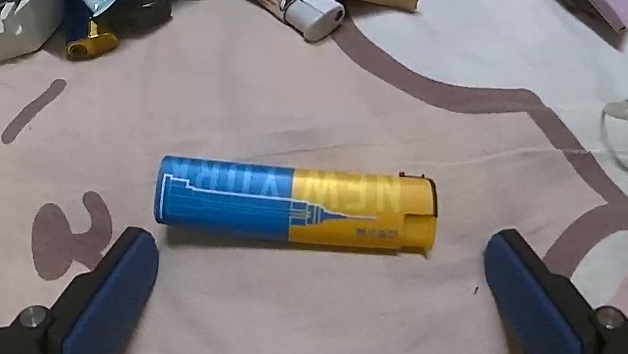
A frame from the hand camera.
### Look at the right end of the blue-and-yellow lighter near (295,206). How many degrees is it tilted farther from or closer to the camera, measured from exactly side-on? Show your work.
Ends: right (436,219); left (155,186)
Axis, left to right (right, down, forward): [0.99, 0.11, 0.04]
Result: 0°

